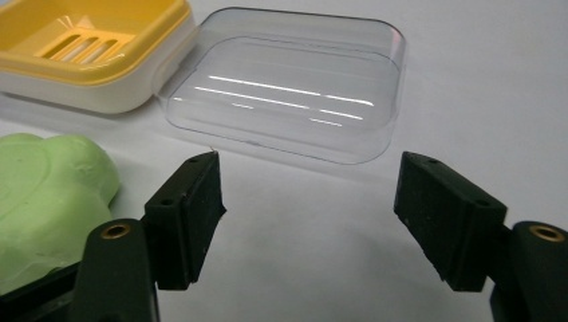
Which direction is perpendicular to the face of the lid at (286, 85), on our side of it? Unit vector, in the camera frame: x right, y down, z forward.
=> (-0.07, -0.60, -0.80)
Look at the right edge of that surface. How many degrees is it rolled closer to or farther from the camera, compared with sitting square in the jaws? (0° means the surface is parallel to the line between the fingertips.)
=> closer by 4 degrees
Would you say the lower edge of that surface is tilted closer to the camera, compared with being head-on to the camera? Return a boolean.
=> true
